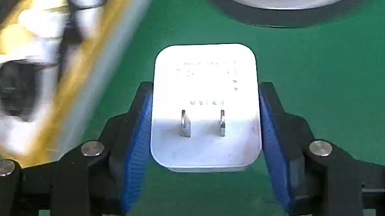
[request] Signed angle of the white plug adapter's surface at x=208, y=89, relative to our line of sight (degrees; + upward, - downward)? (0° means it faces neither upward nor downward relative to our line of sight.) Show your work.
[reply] Normal (right, down, forward): [-0.15, -0.28, -0.95]
Result: 20
